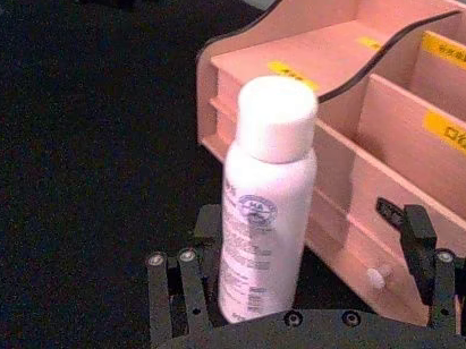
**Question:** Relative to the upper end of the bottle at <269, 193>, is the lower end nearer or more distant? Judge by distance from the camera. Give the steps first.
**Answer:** Ends: lower <254, 325>; upper <283, 76>
Axis, upper to lower (right, down, forward): (-0.05, 0.80, 0.60)
Result: more distant

